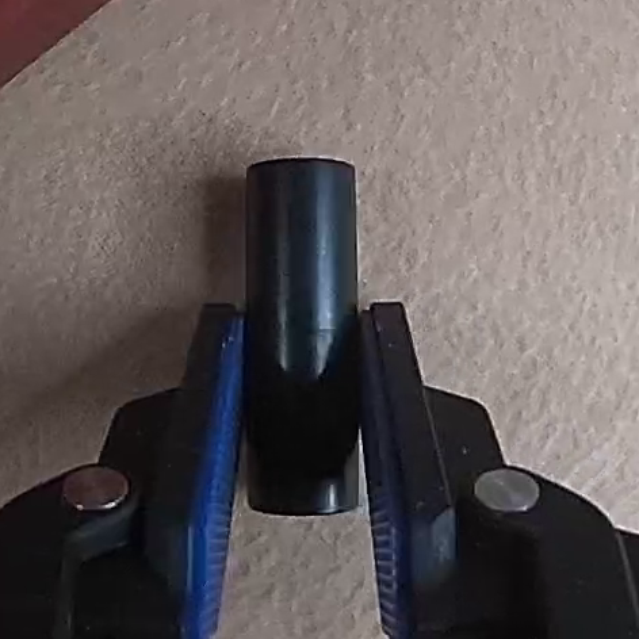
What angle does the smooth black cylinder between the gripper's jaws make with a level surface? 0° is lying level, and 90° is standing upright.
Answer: 1°.
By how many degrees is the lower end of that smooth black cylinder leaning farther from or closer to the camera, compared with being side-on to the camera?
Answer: Closer by 3°.
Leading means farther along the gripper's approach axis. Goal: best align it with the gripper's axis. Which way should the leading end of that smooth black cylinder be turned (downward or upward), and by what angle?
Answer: Turn it down by 57°.
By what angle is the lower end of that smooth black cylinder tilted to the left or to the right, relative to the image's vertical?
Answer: Right by 1°.
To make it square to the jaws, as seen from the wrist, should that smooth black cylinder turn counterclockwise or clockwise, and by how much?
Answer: Turn it CW by 2°.
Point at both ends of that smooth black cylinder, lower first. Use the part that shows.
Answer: (303, 516) and (295, 157)
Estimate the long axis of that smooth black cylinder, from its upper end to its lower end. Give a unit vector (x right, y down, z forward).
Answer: (0.03, 1.00, -0.07)
